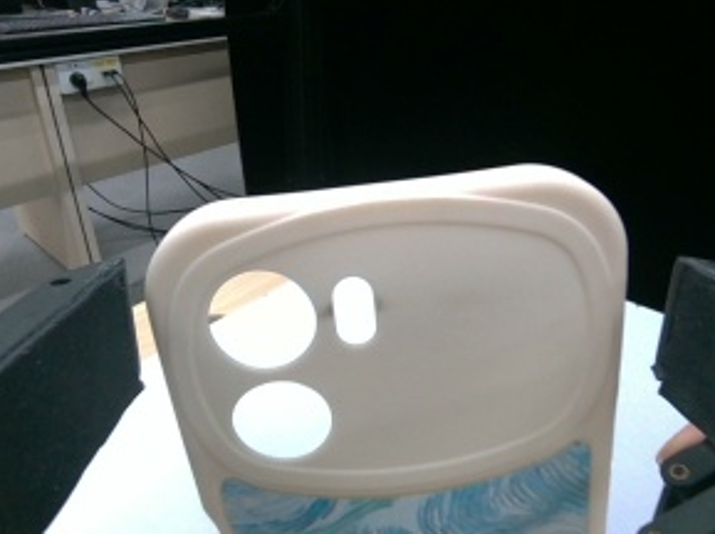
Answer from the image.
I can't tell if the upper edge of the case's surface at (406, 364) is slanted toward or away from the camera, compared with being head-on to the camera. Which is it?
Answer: Toward the camera.
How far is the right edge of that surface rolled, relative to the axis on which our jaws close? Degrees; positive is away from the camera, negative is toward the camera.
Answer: -1
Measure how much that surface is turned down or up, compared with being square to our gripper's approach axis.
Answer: Up by 3°.
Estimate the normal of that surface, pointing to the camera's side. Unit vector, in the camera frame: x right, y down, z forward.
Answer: [-0.01, 0.31, -0.95]
